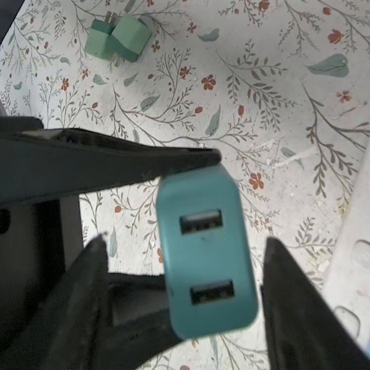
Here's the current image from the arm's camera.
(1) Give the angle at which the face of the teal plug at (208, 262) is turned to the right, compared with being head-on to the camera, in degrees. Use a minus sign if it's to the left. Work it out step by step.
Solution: Normal (right, down, forward): [-0.06, 0.13, -0.99]
Result: 0
